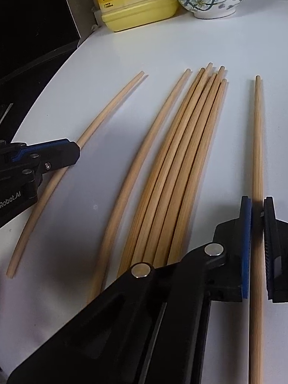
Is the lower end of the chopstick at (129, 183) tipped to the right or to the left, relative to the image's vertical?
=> Left
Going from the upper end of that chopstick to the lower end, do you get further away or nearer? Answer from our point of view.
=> Nearer
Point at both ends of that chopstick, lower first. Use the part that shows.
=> (92, 303) and (188, 69)
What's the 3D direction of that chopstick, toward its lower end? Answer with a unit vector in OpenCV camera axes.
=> [-0.36, 0.88, -0.31]
